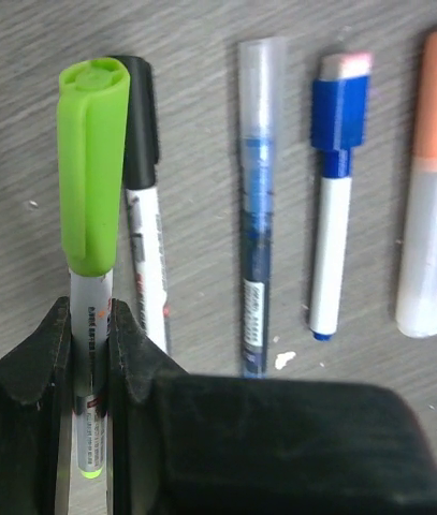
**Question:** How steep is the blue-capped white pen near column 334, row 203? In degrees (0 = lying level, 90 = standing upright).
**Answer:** 1°

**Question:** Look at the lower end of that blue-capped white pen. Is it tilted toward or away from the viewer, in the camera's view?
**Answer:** Away

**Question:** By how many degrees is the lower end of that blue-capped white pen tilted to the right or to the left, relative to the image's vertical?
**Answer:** 4° left

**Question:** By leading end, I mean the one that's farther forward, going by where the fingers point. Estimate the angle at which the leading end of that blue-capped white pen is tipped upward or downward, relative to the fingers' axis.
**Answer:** 66° up

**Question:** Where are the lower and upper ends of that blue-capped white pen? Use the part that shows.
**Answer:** column 324, row 341 and column 343, row 53

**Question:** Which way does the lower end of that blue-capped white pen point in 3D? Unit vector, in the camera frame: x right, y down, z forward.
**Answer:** [0.06, 0.88, 0.47]

